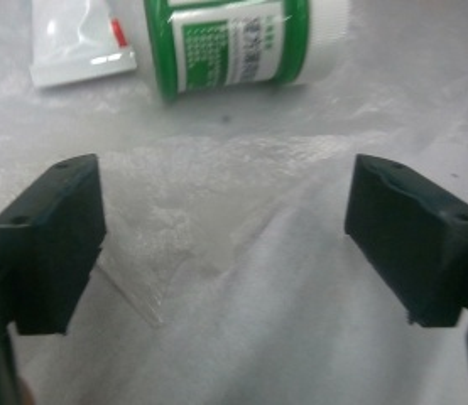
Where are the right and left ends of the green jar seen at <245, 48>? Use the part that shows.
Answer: <345, 46> and <150, 50>
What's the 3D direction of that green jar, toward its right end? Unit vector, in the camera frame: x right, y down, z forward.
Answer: x=0.97, y=-0.09, z=0.23
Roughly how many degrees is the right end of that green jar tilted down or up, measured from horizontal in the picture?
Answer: up by 1 degree
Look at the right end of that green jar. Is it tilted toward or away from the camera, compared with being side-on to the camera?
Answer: away from the camera
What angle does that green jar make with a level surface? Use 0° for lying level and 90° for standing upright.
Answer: 3 degrees
